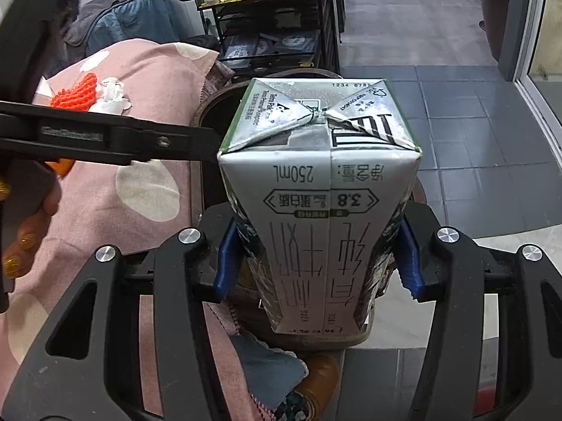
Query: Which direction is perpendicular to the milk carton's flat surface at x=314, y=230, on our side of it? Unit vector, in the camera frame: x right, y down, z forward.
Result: [-0.11, 0.74, -0.67]
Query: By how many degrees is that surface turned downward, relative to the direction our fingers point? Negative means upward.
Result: 13
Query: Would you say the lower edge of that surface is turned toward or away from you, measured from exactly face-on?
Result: away
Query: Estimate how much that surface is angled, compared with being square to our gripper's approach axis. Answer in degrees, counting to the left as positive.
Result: 0
